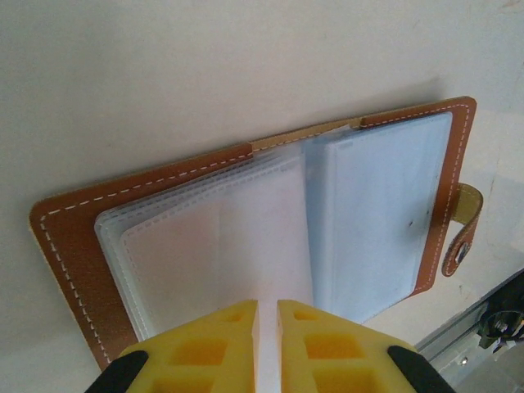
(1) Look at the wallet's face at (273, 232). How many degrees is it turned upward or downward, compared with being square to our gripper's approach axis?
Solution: 0°
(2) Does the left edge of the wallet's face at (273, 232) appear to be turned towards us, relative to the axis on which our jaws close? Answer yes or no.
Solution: yes
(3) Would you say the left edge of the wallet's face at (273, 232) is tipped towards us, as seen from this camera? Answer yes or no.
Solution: yes
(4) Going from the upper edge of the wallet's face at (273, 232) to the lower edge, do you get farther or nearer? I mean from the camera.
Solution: farther
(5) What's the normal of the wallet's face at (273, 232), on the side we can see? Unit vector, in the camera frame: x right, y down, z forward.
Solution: [0.50, 0.37, -0.78]
